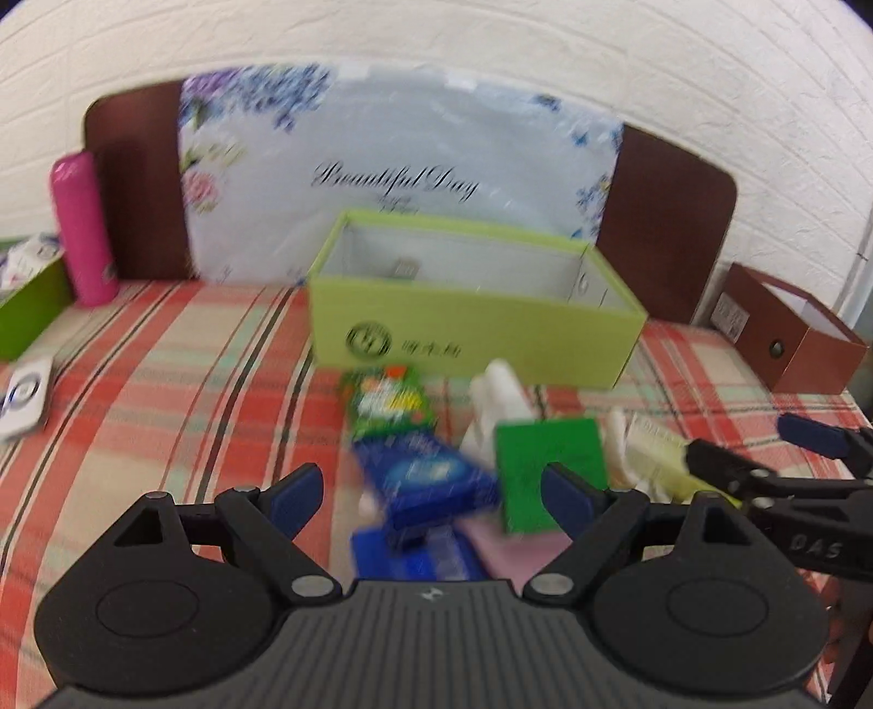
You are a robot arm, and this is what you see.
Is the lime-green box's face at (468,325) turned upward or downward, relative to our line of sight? down
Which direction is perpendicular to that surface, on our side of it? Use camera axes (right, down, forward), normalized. [0.02, 0.64, -0.77]
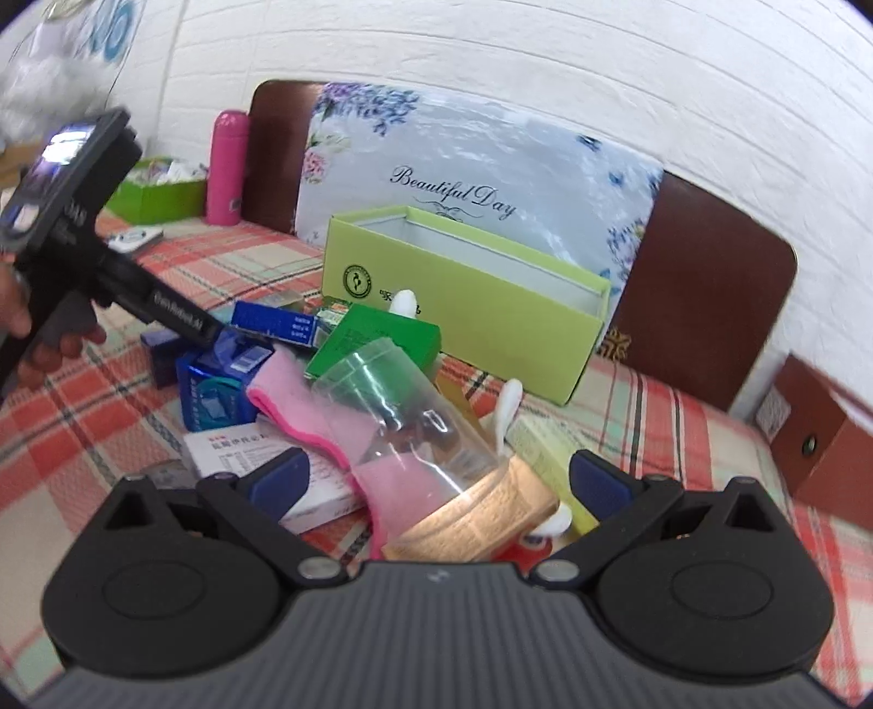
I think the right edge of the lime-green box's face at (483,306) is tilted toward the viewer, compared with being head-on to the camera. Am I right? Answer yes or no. yes
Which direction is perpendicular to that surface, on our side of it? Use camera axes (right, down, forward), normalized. [-0.44, 0.40, -0.81]
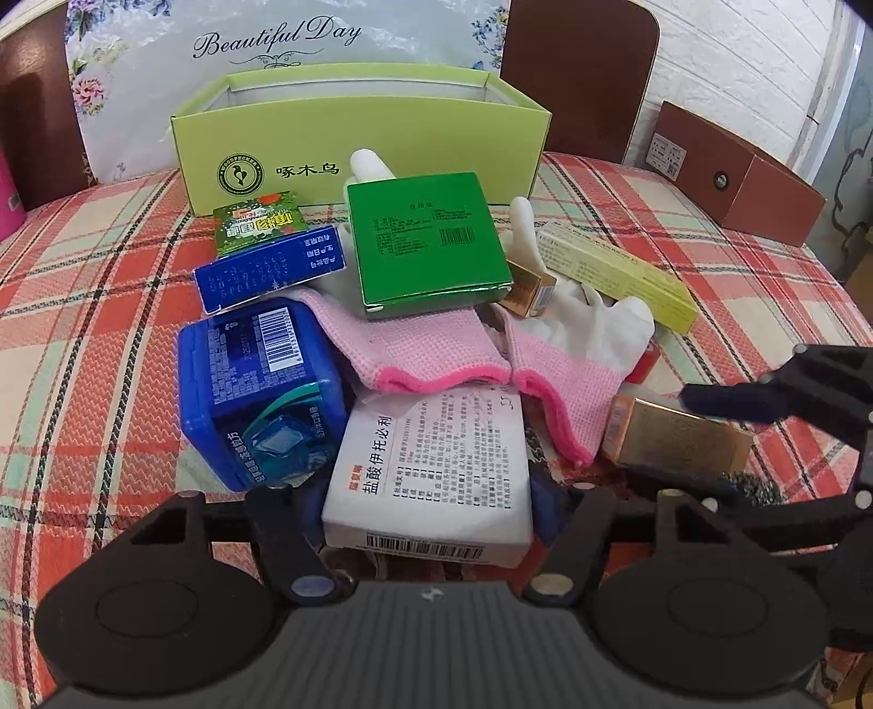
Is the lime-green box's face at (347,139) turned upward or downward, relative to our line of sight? down
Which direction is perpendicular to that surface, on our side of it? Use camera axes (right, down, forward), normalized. [0.18, 0.79, -0.59]
